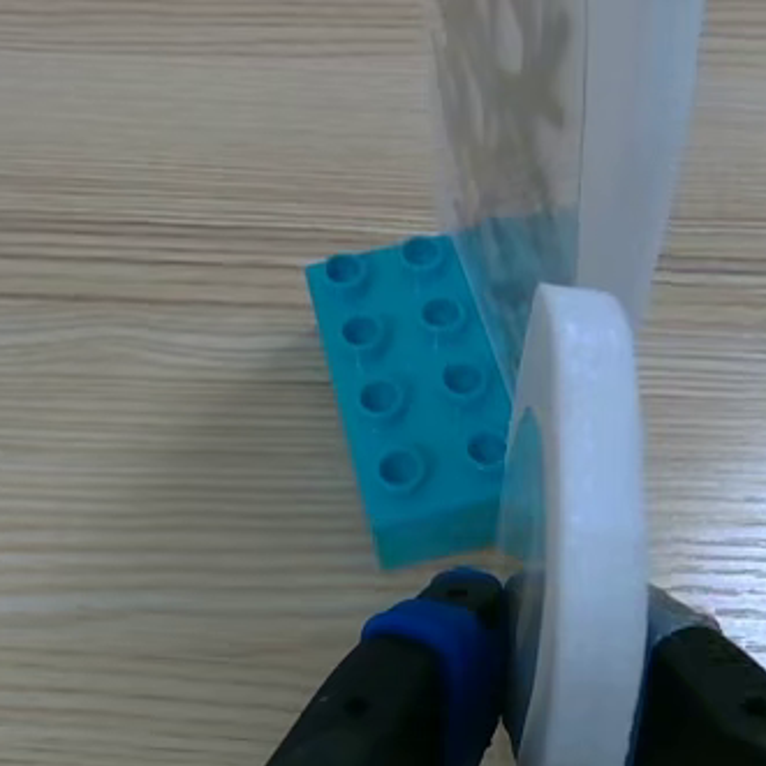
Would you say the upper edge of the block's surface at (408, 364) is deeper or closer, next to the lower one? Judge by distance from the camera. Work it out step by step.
Normal (right, down, forward): (-0.18, -0.54, -0.82)
Result: deeper
